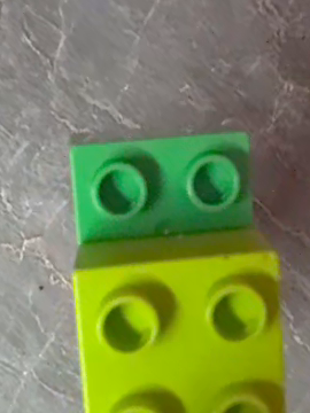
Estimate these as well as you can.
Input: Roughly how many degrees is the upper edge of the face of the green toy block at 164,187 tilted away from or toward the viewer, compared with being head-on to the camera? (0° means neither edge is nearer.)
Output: Away from the viewer by 4 degrees.
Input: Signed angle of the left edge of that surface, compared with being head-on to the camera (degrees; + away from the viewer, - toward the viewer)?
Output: -1
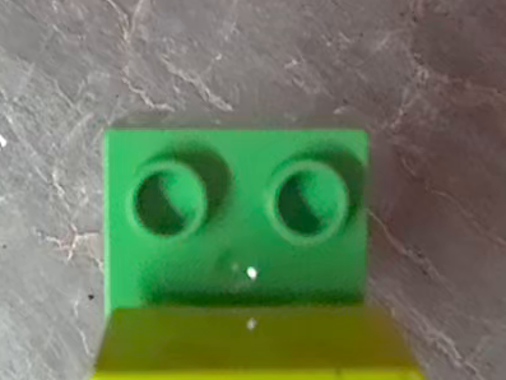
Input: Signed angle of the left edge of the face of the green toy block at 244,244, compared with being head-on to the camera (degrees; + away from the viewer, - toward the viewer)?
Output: -2
